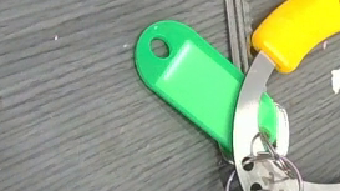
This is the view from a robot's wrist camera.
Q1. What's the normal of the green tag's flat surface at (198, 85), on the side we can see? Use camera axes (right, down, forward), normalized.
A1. (0.40, -0.21, -0.89)

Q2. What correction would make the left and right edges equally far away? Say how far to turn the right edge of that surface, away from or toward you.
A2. Turn it toward me by 27°.

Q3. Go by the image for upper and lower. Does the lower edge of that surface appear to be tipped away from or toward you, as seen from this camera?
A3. Toward.

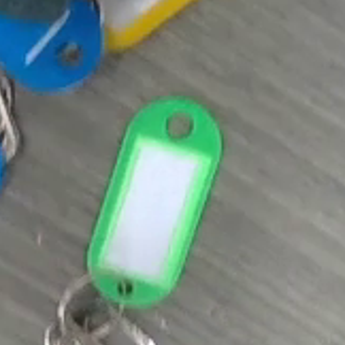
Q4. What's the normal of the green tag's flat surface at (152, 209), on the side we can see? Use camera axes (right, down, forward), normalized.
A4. (0.08, 0.08, -0.99)

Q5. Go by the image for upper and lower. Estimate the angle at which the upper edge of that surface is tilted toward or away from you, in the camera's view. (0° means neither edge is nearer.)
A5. Toward by 7°.

